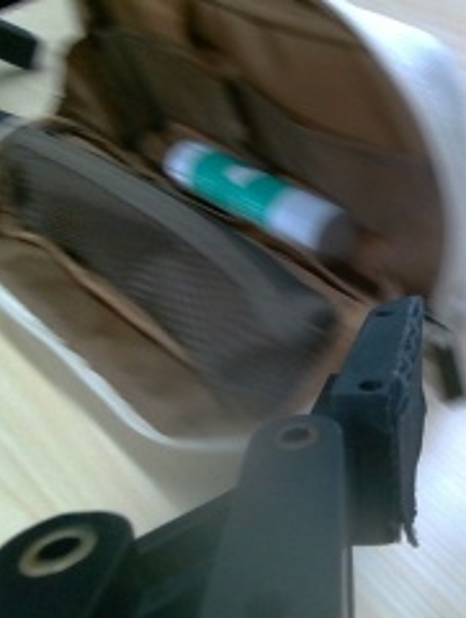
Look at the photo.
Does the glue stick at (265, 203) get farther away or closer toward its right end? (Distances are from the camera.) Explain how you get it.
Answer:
Ends: right (352, 248); left (167, 152)
Axis, left to right (right, down, forward): (0.57, 0.42, -0.71)
Result: closer
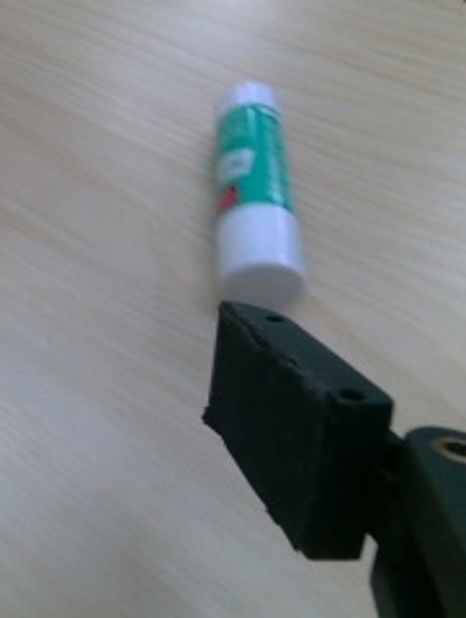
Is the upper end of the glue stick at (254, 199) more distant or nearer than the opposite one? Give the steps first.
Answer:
Ends: upper (246, 83); lower (261, 309)
Axis, lower to upper (right, down, forward): (-0.02, -0.83, 0.56)
Result: more distant
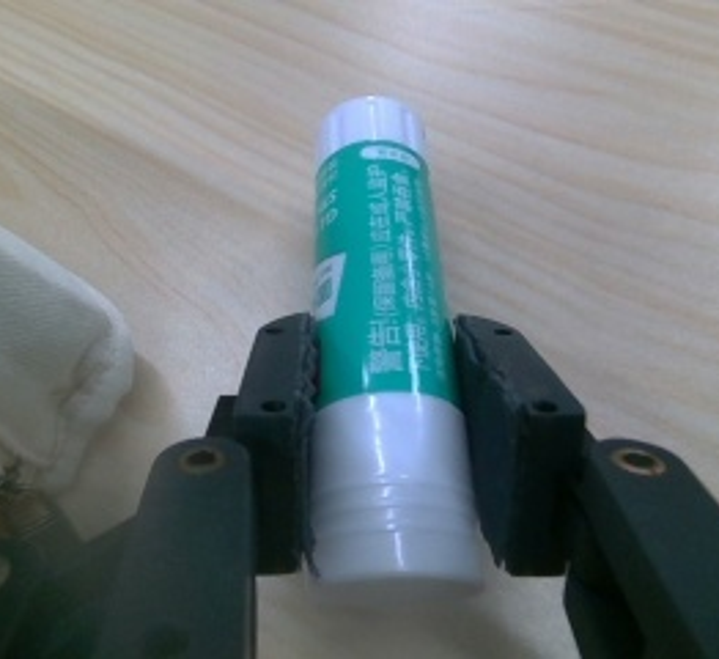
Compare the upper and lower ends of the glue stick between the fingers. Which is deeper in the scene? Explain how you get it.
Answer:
Ends: upper (372, 96); lower (396, 601)
Axis, lower to upper (right, down, forward): (-0.02, -0.86, 0.51)
Result: upper
